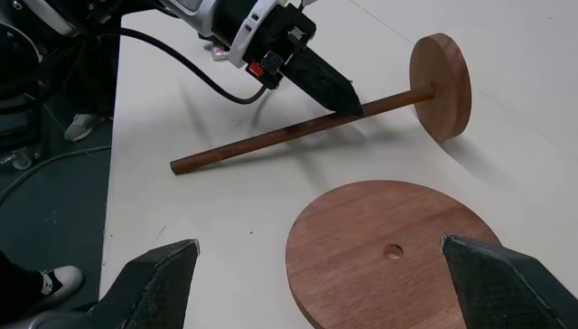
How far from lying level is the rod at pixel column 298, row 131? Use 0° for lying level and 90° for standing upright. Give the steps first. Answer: Ends: left column 171, row 168; right column 433, row 91
Axis, right to left (right, down, forward): (-0.96, 0.28, -0.05)
Up: (-0.05, -0.78, -0.63)
Result: 8°
